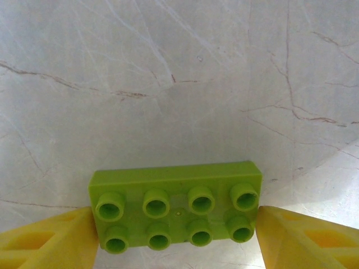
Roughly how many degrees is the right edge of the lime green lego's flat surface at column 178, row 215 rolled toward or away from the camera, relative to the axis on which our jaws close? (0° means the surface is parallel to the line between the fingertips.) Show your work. Normal (right, down, forward): x=0.10, y=0.36, z=-0.93
Line between the fingertips: x=1.00, y=-0.01, z=0.01
Result: away by 5 degrees
